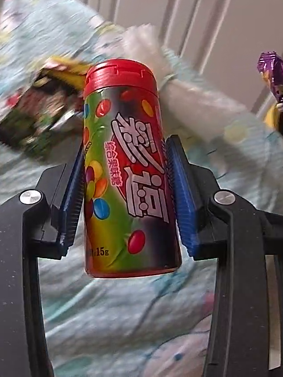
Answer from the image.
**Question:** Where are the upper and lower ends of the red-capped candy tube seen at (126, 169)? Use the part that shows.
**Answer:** (119, 58) and (133, 277)

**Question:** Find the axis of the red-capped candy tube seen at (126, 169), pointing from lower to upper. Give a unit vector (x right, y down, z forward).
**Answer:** x=-0.08, y=-0.98, z=0.18

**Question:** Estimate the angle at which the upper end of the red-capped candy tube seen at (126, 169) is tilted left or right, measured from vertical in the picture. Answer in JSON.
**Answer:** {"direction": "left", "degrees": 3}

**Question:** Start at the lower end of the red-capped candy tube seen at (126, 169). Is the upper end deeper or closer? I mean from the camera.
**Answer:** Deeper.

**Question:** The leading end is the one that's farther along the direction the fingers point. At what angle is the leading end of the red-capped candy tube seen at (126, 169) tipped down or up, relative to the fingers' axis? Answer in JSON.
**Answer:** {"direction": "up", "degrees": 42}

